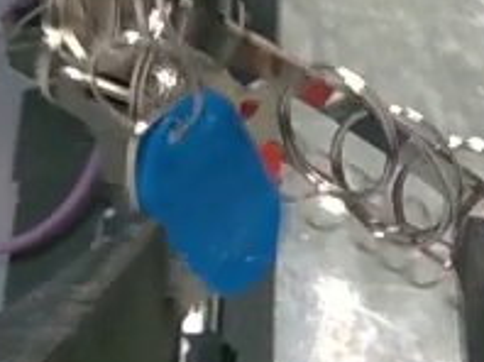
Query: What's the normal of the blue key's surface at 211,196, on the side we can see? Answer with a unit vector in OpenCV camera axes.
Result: [0.37, 0.51, -0.78]
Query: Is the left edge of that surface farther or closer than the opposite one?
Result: Closer
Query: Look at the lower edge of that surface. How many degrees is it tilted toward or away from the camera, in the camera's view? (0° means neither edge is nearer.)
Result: 34° away
